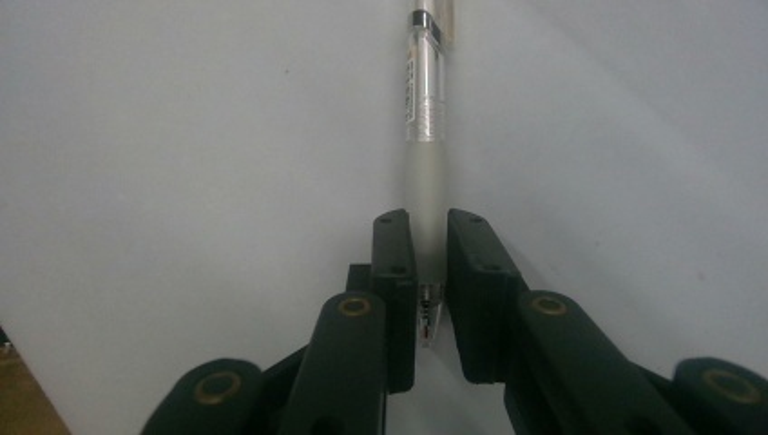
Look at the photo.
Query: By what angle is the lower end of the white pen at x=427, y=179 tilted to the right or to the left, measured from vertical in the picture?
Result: right by 1°
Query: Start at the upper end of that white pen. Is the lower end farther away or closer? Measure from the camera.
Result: closer
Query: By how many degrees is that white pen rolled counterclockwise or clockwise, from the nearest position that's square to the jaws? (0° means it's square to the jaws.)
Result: 0°
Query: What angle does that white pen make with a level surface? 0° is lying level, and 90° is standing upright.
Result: 2°
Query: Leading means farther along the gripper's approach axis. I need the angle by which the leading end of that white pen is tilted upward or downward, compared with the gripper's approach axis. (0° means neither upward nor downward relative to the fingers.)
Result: up by 58°
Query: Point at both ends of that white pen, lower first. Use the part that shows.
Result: x=431, y=345 and x=423, y=0
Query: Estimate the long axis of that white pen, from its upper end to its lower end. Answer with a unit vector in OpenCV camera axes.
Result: [-0.01, 0.97, -0.24]
